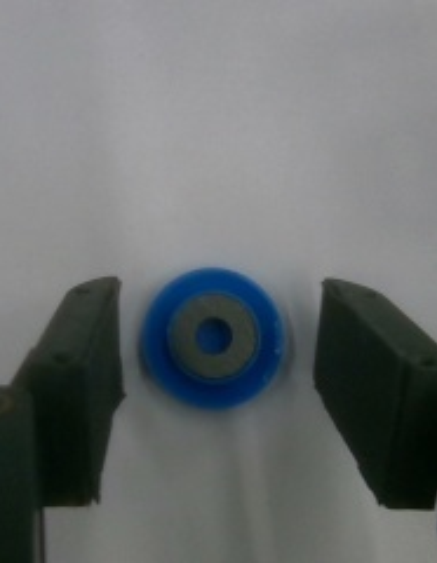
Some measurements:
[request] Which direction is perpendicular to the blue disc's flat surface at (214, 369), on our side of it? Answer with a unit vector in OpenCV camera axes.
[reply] [0.06, -0.12, -0.99]
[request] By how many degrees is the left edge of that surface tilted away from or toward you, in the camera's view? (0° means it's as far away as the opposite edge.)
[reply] toward by 3 degrees
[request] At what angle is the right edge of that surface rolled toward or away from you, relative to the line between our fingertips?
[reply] toward by 2 degrees
